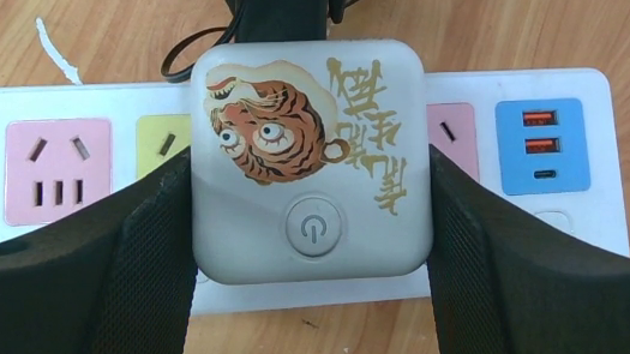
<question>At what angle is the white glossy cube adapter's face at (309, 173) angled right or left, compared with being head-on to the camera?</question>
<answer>1° left</answer>
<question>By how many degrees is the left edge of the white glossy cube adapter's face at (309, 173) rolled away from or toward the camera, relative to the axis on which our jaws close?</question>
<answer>3° toward</answer>
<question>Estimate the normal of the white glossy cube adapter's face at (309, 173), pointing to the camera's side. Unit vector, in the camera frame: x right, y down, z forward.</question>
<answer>(0.00, 0.01, -1.00)</answer>
